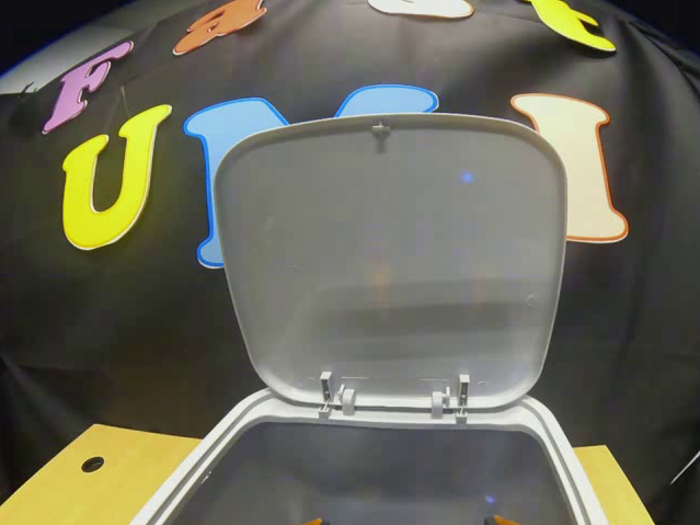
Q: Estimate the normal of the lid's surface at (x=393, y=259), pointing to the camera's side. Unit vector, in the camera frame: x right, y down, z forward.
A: x=-0.23, y=0.26, z=-0.94
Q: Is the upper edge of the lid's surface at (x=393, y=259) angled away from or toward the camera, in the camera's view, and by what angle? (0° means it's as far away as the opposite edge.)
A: toward the camera by 14°
